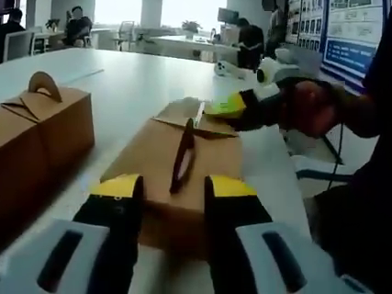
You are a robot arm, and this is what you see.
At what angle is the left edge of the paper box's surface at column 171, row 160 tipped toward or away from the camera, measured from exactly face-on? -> Toward by 6°.
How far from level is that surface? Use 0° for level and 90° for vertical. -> 2°.
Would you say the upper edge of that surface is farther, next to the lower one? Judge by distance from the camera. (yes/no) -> Yes.
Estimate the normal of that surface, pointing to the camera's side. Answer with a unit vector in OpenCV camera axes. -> [0.13, -0.80, -0.59]
